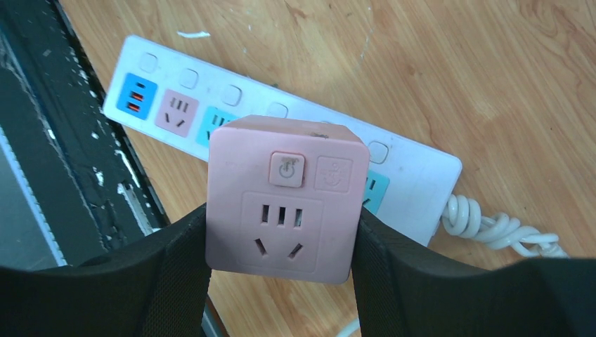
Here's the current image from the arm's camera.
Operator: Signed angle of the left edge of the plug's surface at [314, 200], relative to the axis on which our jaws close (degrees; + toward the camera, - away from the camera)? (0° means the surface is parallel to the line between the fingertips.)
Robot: -2
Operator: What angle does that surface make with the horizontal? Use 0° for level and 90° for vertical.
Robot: 13 degrees
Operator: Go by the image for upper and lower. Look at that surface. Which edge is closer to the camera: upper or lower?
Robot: upper
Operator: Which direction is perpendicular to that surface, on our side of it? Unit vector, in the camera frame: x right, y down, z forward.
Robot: x=-0.03, y=0.21, z=-0.98
